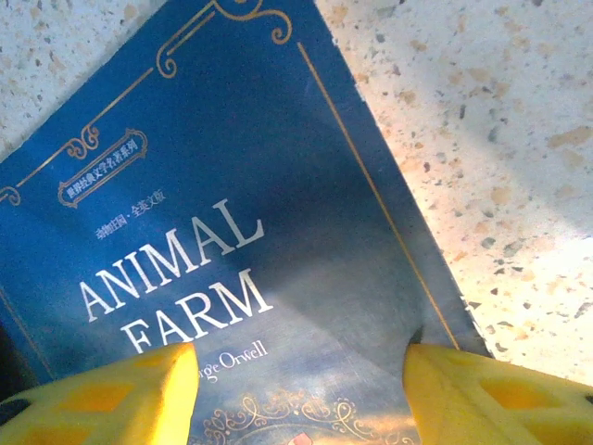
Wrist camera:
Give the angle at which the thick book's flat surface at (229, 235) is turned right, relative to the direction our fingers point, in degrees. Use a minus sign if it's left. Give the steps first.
Normal (right, down, forward): (-0.26, 0.20, -0.95)
Fingers: (0.01, -0.43, 0.90)
Result: -15
